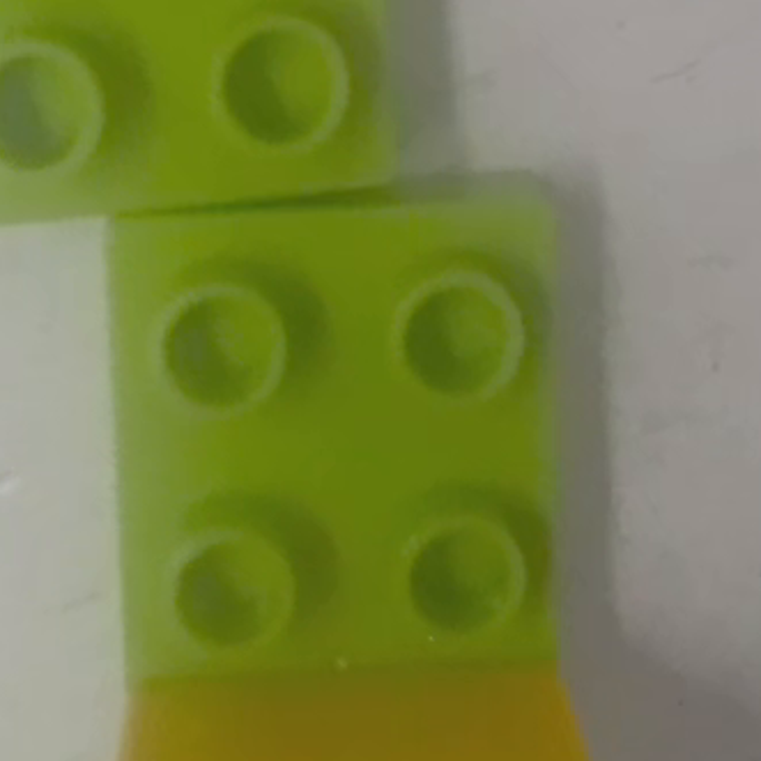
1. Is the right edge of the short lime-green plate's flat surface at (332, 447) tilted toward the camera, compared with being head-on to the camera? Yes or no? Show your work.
Normal (right, down, forward): x=0.16, y=0.37, z=-0.92
Result: No
